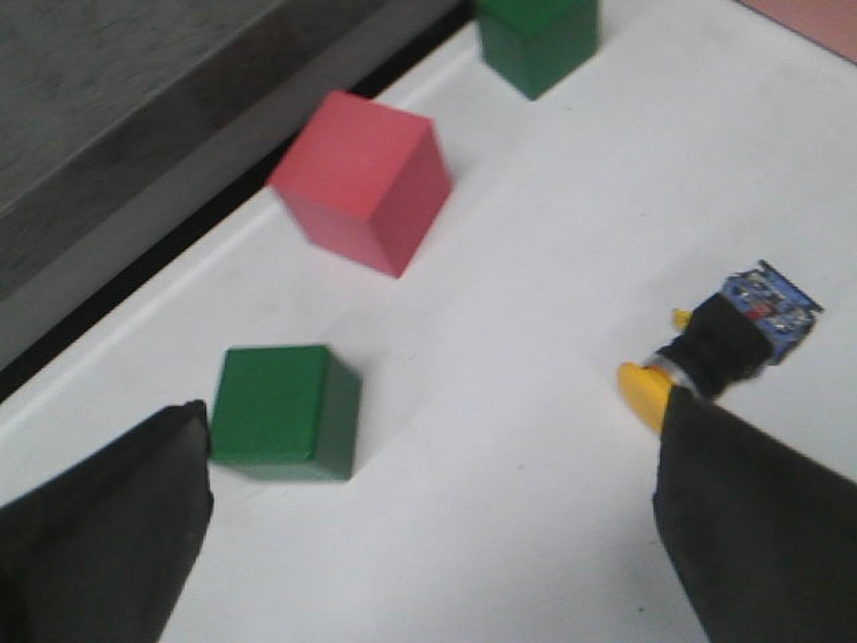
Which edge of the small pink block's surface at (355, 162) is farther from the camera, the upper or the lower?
the upper edge
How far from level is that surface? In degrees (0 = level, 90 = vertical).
1°
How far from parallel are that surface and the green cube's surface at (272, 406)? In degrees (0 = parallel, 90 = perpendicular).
1°
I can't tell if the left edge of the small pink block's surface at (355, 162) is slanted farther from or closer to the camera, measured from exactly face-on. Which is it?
farther
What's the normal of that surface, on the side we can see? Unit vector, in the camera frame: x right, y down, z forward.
(-0.21, -0.37, -0.91)
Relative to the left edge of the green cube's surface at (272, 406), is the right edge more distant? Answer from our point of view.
no
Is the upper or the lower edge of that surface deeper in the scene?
the upper edge
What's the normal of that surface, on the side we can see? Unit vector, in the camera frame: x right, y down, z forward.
(-0.22, -0.37, -0.90)
